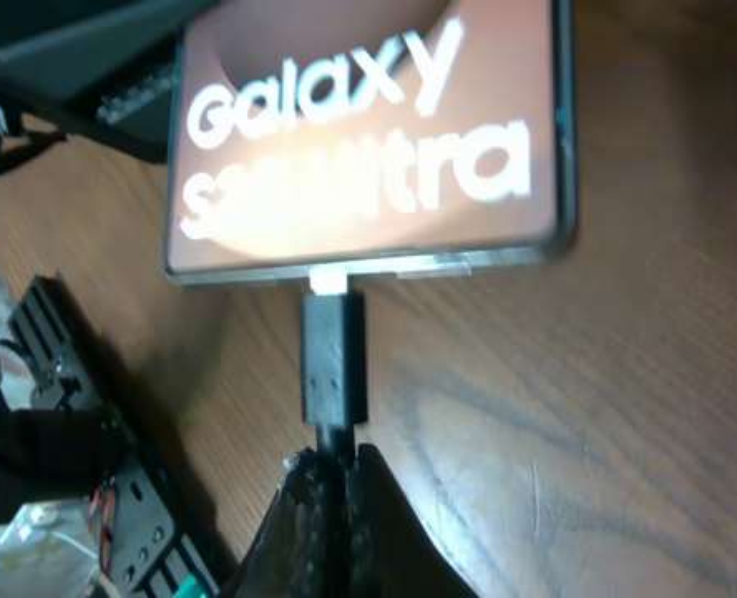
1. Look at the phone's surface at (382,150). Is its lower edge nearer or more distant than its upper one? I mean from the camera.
Nearer.
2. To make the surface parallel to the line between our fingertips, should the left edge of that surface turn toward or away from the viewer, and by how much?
Turn it toward the viewer by 27 degrees.
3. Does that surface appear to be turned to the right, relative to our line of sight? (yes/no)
No.
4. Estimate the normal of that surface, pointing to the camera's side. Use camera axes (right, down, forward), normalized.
[-0.39, -0.18, -0.90]
